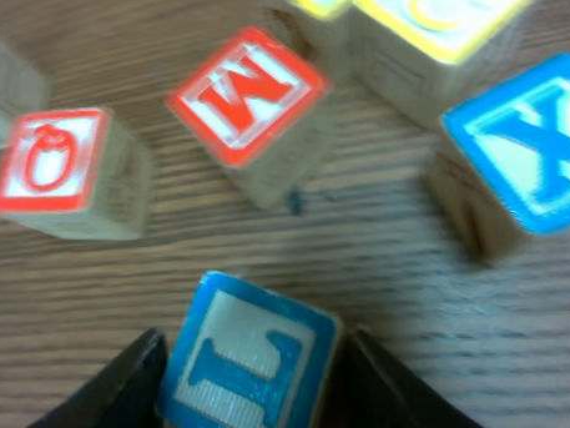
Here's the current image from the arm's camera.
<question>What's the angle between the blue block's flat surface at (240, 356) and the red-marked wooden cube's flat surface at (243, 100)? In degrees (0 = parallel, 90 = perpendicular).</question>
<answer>5°.</answer>
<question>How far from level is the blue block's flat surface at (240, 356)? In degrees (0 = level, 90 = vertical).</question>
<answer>3°.</answer>
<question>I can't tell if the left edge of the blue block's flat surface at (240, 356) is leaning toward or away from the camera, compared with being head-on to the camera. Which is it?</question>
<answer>Away.</answer>
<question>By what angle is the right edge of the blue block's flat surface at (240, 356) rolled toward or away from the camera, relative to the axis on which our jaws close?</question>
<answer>12° toward.</answer>
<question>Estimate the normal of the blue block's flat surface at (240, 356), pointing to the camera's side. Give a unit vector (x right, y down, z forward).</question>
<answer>x=-0.13, y=-0.33, z=-0.93</answer>
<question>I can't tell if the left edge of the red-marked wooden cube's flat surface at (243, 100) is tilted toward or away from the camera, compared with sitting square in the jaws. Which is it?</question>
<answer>Away.</answer>
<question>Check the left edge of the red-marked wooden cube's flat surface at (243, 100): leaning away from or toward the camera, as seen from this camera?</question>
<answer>Away.</answer>
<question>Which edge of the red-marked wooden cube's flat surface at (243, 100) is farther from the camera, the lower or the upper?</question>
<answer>Upper.</answer>
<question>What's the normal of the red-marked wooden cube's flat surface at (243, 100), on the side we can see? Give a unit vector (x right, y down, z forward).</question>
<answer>x=-0.16, y=-0.25, z=-0.96</answer>
